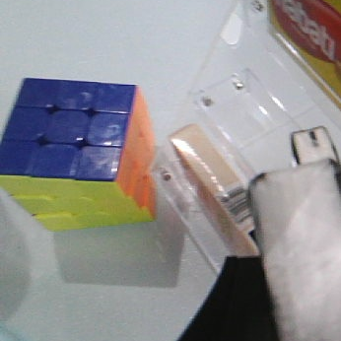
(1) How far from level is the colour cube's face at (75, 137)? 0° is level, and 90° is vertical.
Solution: 1°
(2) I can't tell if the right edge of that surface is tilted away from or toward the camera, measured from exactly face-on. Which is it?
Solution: Toward the camera
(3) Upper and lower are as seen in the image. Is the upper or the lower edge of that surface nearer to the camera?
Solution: The lower edge
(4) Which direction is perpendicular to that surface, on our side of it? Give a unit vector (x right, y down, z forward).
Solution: (-0.17, -0.50, -0.85)
